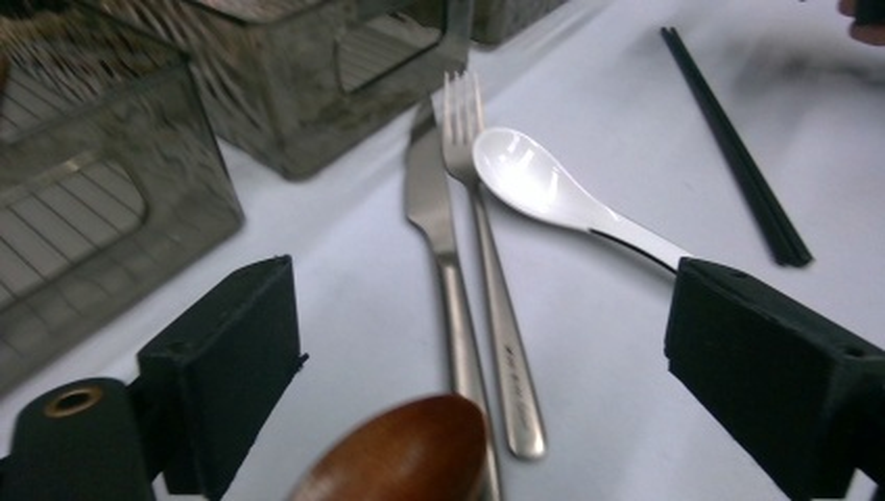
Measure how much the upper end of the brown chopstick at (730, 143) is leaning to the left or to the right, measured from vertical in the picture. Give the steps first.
Ends: upper (665, 26); lower (798, 266)
Result: Left by 29°.
